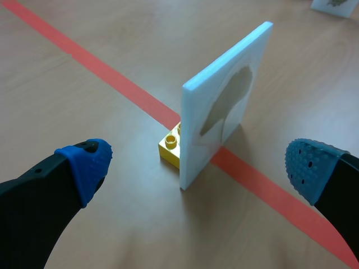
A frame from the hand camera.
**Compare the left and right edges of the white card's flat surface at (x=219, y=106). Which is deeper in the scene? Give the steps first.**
Normal (right, down, forward): (0.78, 0.50, -0.38)
Result: Right.

